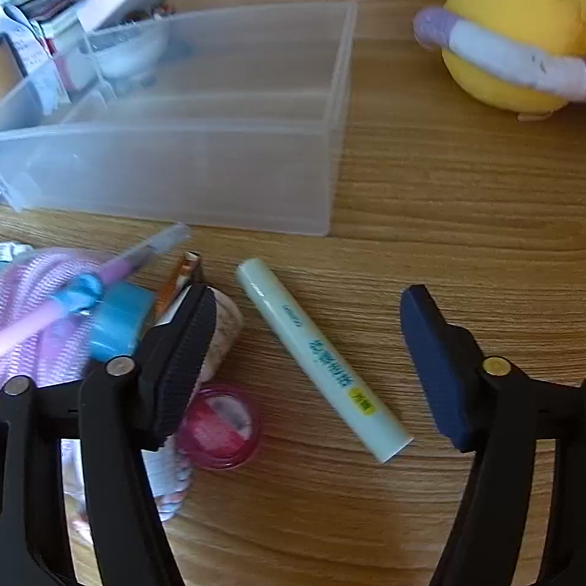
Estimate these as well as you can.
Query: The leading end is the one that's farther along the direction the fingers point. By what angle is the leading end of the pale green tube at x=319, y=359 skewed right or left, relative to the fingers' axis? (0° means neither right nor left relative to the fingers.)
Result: 37 deg left
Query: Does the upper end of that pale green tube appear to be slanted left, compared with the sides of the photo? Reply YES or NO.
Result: YES
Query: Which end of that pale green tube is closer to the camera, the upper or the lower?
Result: Lower
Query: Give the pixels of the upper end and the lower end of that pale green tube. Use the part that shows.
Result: x=244, y=261 and x=398, y=452
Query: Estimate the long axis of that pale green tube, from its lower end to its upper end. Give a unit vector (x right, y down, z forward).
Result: [-0.54, -0.68, 0.50]
